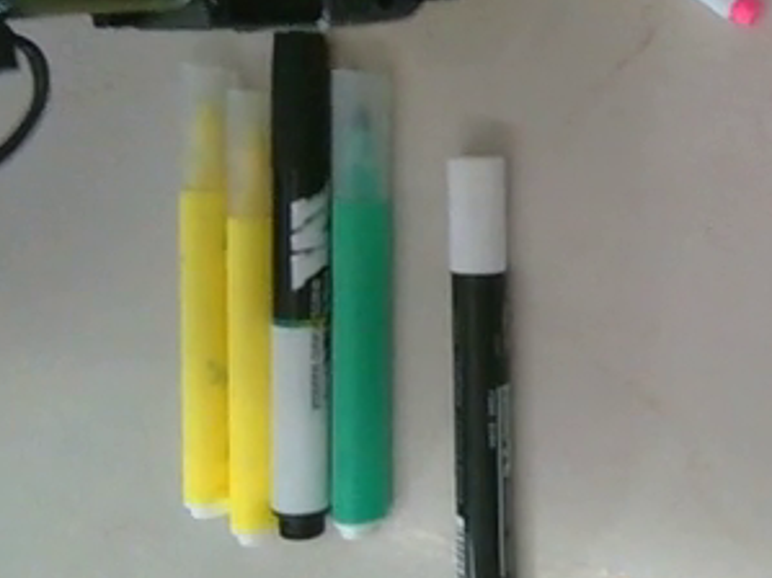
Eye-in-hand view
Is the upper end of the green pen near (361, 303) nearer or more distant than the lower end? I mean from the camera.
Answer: Nearer
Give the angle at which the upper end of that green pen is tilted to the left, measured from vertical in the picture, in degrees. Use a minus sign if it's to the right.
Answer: 0
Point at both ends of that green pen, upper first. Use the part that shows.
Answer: (362, 72) and (362, 537)
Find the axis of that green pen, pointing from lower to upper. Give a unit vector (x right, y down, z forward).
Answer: x=0.00, y=-0.99, z=-0.15
